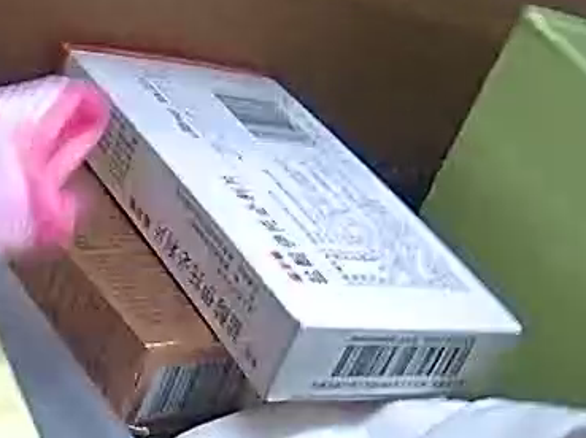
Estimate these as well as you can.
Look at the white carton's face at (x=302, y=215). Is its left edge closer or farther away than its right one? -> closer
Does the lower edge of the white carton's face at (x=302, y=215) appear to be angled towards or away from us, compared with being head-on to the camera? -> towards
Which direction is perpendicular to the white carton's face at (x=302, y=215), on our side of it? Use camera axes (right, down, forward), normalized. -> [0.40, -0.83, -0.40]
